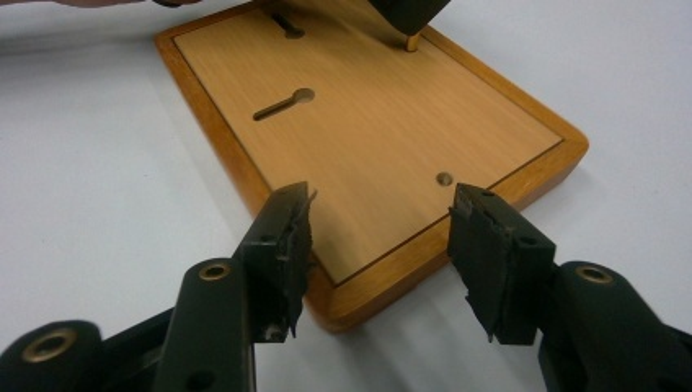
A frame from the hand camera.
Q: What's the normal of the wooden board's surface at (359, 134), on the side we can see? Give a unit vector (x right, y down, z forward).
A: (-0.03, -0.55, -0.84)
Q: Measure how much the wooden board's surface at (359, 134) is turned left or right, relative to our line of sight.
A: 0 degrees
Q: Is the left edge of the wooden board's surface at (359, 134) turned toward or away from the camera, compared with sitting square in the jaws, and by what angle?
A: away by 2 degrees
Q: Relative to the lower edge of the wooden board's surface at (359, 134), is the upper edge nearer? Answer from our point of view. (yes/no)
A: no
